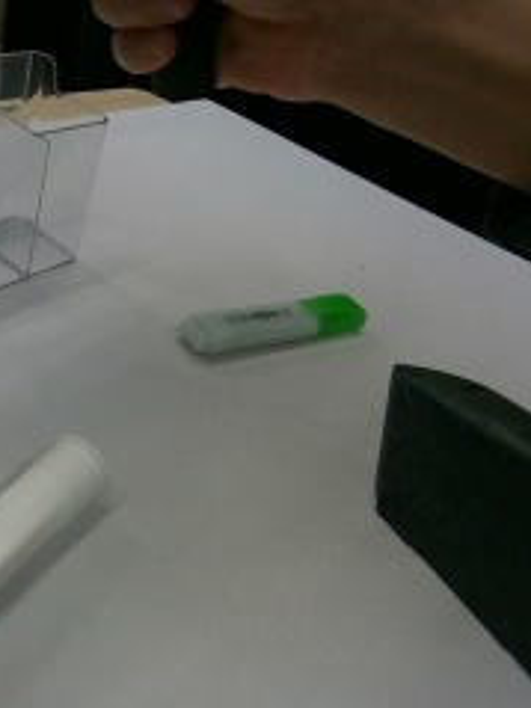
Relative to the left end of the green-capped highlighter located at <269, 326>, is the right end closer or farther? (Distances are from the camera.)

farther

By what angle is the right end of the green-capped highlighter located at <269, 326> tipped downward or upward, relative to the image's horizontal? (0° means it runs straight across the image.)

9 degrees upward

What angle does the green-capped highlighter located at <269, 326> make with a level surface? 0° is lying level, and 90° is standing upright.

0 degrees

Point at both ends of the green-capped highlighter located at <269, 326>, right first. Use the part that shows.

<366, 310> and <179, 340>

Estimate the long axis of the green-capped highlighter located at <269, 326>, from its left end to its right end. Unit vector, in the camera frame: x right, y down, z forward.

(0.75, -0.14, 0.65)

